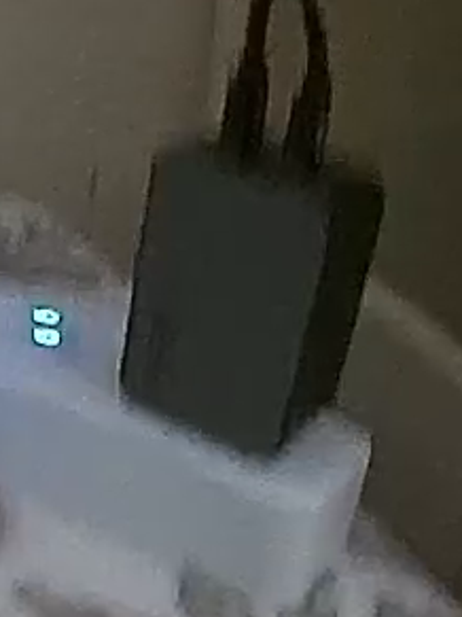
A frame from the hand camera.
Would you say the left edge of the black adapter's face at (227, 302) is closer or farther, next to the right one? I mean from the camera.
farther
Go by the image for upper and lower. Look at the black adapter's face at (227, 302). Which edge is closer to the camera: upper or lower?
upper
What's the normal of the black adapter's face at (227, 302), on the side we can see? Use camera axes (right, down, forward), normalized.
(-0.36, 0.31, -0.88)
